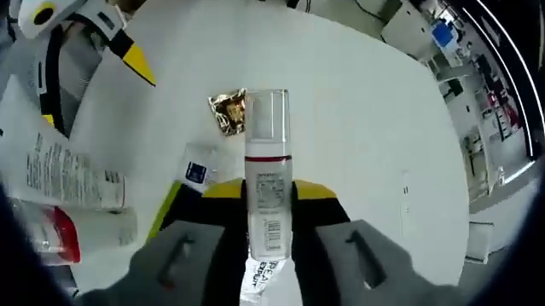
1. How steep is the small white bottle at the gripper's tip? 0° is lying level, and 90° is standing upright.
22 degrees
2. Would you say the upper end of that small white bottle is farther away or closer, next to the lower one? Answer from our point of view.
Closer
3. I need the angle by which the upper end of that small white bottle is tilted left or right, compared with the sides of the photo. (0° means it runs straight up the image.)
Left by 3 degrees
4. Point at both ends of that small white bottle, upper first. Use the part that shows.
(264, 90) and (273, 260)
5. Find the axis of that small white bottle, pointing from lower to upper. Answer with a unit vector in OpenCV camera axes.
x=-0.04, y=-0.99, z=-0.14
